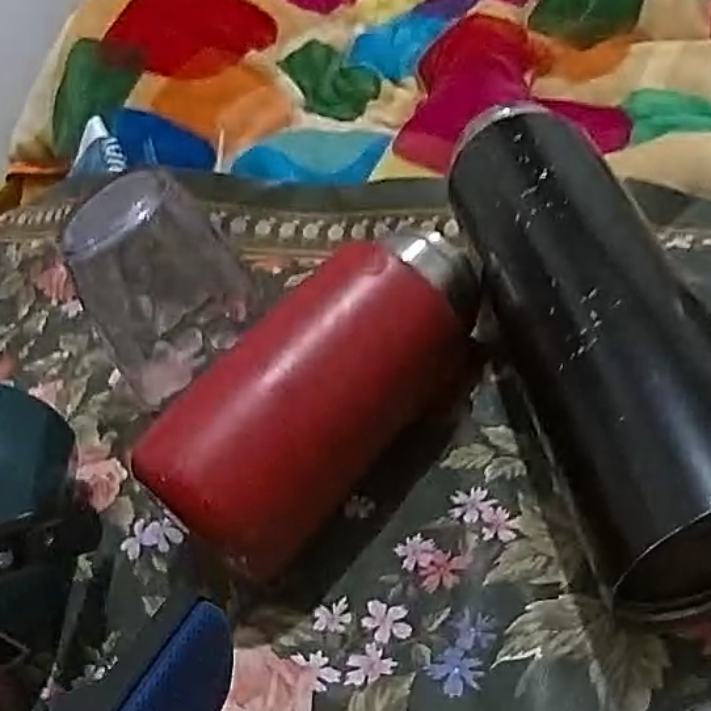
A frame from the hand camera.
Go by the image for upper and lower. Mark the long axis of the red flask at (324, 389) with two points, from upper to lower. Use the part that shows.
(461, 247) and (193, 534)
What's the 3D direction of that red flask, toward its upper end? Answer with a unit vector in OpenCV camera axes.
[0.66, -0.69, 0.32]
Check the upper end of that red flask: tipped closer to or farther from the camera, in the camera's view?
Farther.
